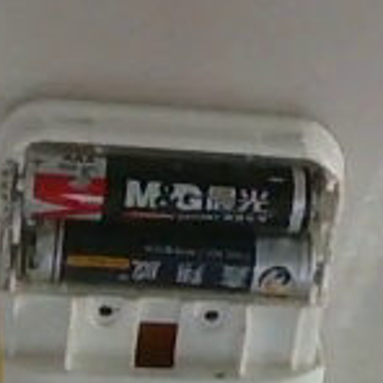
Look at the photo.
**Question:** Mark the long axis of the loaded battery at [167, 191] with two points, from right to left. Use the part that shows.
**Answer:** [309, 201] and [23, 179]

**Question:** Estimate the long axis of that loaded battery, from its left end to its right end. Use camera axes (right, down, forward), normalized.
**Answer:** x=0.99, y=0.08, z=0.12

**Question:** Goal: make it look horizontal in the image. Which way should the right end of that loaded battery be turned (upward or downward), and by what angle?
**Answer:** Turn it 4° upward.

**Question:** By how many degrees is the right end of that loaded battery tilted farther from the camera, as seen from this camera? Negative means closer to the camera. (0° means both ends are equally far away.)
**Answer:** 6

